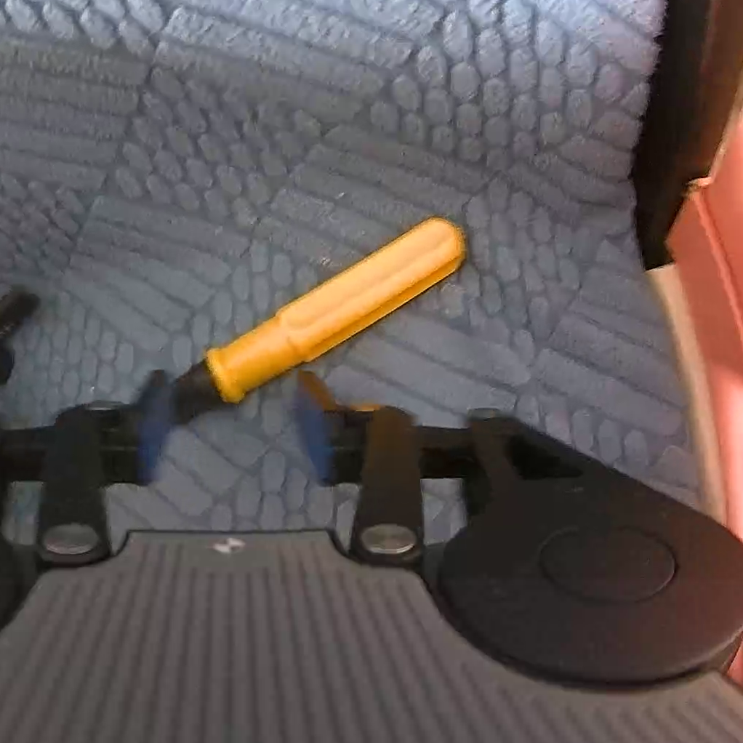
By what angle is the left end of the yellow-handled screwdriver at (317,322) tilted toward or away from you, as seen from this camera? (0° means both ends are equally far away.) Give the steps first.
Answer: Ends: left (171,409); right (459,228)
Axis, right to left (right, down, forward): (-0.84, 0.53, -0.05)
Result: 1 degree toward me.
